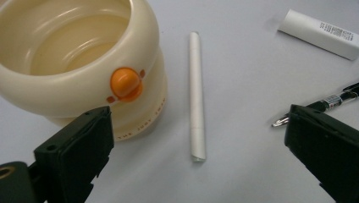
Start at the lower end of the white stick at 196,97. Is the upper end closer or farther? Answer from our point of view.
Farther
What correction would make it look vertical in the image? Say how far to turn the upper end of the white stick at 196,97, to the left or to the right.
Turn it right by 2°
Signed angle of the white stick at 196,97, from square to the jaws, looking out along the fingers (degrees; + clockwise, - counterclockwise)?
0
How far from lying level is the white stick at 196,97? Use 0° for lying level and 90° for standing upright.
2°
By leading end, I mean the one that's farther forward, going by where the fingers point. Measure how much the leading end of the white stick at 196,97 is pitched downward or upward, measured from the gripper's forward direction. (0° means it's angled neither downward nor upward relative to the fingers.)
Up by 50°
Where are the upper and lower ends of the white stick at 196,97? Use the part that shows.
193,32 and 198,162
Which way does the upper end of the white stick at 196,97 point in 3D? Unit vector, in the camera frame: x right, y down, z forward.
x=0.00, y=-0.92, z=0.38
